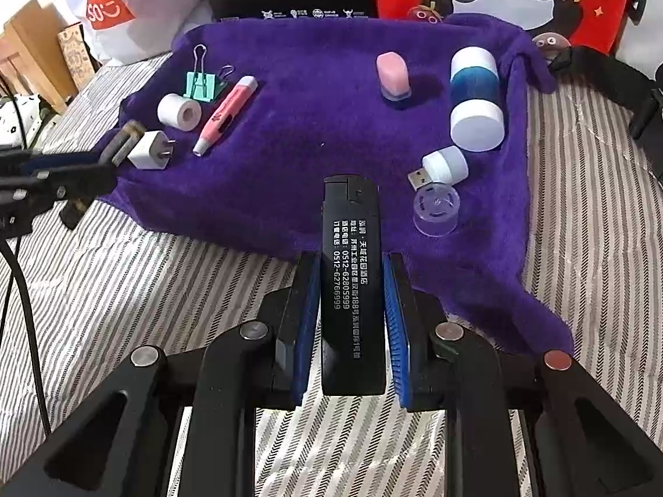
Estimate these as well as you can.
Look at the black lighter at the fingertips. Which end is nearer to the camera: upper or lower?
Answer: lower
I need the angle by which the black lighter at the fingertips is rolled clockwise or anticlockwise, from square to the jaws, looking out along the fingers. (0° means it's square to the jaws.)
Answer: anticlockwise by 2 deg
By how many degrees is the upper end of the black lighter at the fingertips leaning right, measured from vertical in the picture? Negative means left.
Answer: -1
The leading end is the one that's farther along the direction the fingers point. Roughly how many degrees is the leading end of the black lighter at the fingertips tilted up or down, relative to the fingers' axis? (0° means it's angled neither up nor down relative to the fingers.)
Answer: up by 48 deg
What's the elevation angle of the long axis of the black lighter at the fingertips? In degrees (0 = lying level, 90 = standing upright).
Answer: 10 deg
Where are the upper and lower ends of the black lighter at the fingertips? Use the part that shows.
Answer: 348,175 and 353,395
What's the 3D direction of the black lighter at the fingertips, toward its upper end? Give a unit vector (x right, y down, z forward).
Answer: [0.00, -0.97, 0.25]
